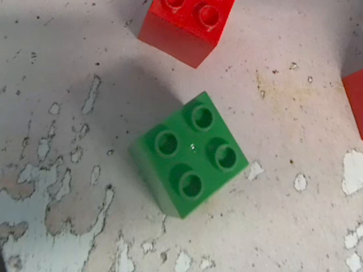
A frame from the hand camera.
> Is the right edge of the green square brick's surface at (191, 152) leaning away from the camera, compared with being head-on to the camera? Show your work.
Normal (right, down, forward): (0.12, -0.11, -0.99)
Result: yes
